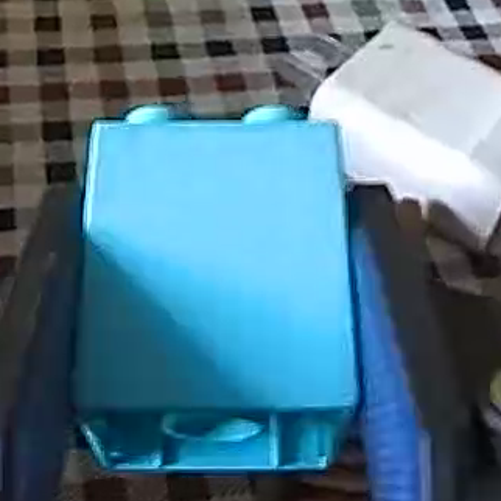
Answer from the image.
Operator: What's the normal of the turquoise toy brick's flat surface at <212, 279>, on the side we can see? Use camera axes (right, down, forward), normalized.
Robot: [0.03, -0.31, -0.95]
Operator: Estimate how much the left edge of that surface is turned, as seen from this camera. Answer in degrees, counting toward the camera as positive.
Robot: 0
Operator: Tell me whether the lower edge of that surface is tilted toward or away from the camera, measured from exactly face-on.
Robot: Toward the camera.
